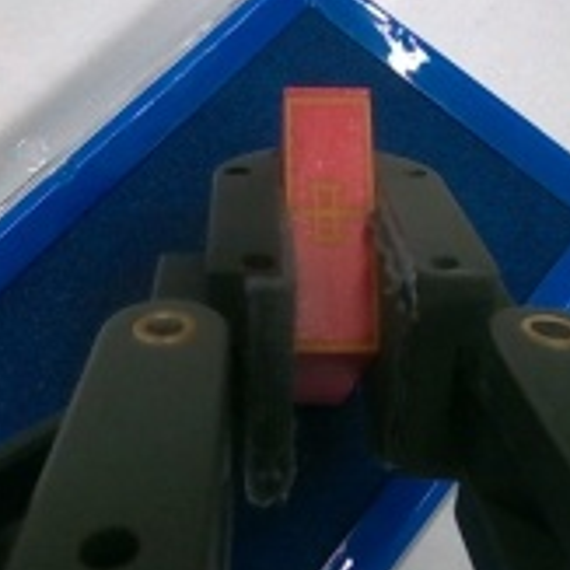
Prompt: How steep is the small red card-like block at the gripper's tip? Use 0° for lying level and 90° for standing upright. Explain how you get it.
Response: Ends: upper <323, 87>; lower <345, 403>
Axis, lower to upper (right, down, forward): [-0.05, -0.97, 0.24]
Up: [0.12, -0.33, -0.94]
Result: 5°

